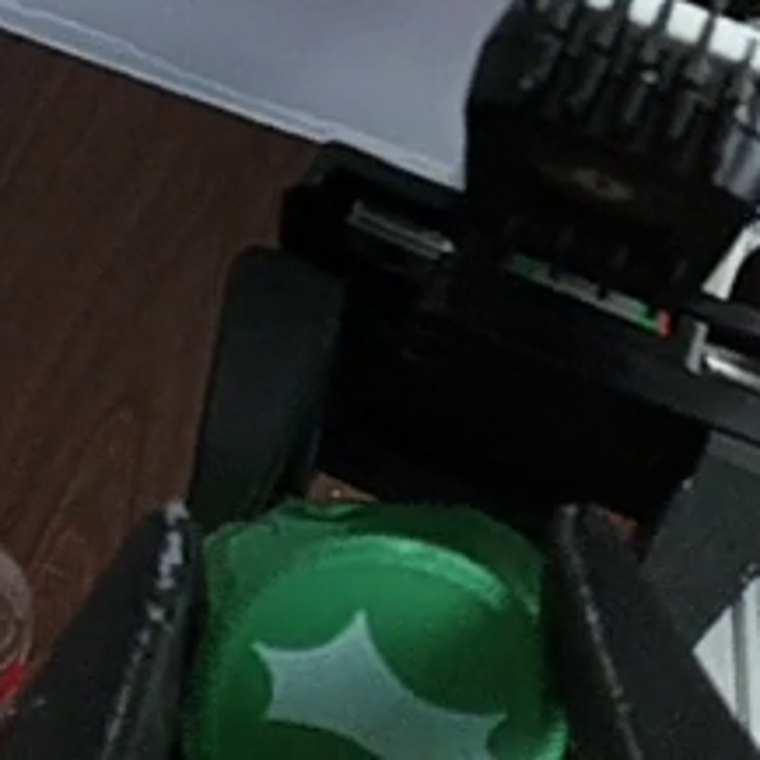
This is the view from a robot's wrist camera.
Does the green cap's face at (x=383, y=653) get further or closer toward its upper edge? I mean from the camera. closer
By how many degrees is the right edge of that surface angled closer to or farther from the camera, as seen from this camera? closer by 1 deg
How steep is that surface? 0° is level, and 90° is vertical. 47 deg
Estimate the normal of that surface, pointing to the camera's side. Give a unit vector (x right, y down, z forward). (-0.02, 0.07, -1.00)
